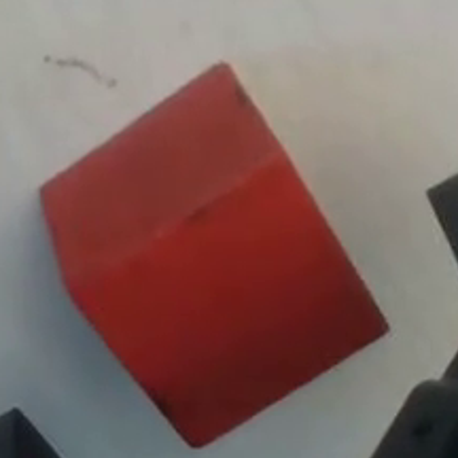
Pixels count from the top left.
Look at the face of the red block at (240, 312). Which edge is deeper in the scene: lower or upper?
the lower edge
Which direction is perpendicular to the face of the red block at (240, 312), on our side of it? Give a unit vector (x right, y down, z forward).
[0.22, 0.44, -0.87]
